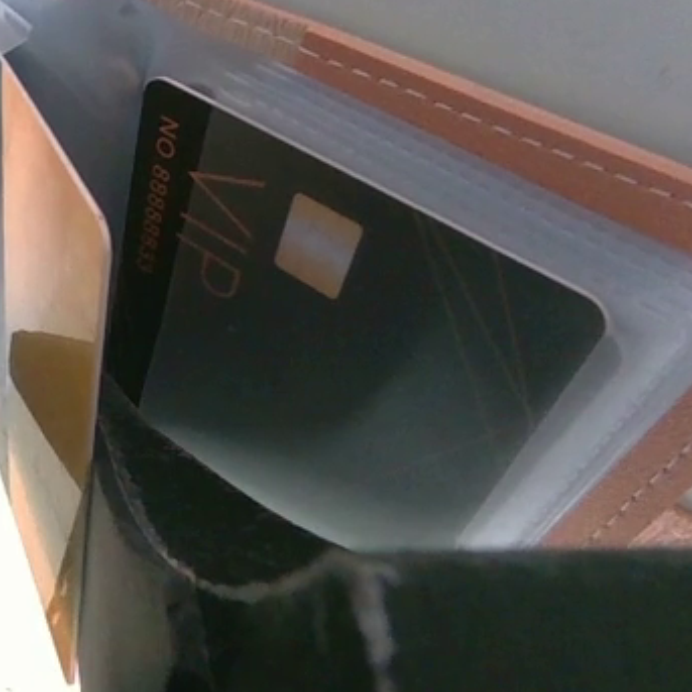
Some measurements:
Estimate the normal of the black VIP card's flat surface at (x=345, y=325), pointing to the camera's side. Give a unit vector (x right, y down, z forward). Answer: [-0.35, 0.52, -0.78]
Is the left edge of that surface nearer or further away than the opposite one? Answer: Further away.
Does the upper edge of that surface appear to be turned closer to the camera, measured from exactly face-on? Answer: Yep.
